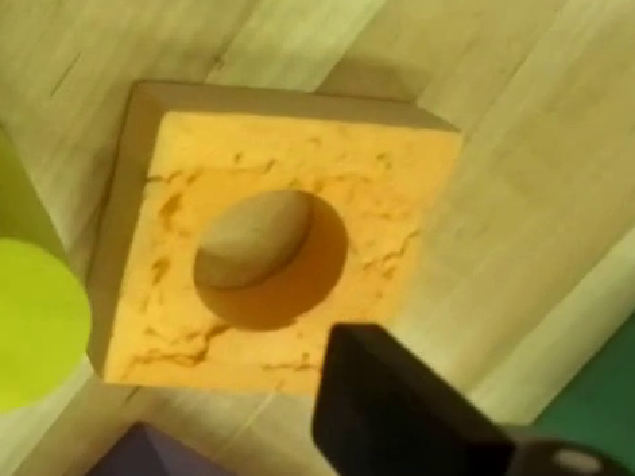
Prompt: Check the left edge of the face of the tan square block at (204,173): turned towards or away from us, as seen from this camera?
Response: Towards us.

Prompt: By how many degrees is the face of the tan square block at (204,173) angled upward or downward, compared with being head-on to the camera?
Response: Downward by 23°.

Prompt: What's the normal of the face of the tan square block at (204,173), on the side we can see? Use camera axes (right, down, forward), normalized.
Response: [0.43, 0.43, -0.79]

